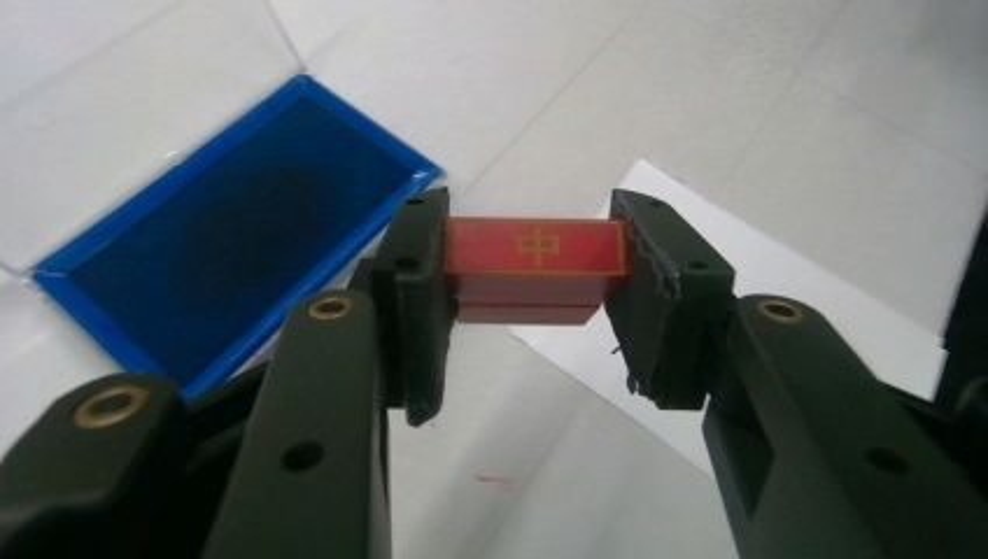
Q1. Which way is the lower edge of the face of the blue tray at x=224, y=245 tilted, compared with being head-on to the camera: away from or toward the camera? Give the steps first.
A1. Normal (right, down, forward): (0.07, -0.41, -0.91)
Result: toward

